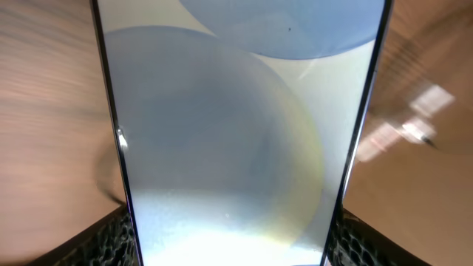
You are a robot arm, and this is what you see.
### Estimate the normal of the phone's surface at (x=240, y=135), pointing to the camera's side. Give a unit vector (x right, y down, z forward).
[-0.03, 0.35, -0.94]

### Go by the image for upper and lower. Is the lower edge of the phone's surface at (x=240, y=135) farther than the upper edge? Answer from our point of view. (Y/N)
Y

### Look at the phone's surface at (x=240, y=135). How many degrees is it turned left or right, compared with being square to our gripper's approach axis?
1 degree left

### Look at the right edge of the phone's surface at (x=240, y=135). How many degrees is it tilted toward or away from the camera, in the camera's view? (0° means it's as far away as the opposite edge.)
1 degree toward

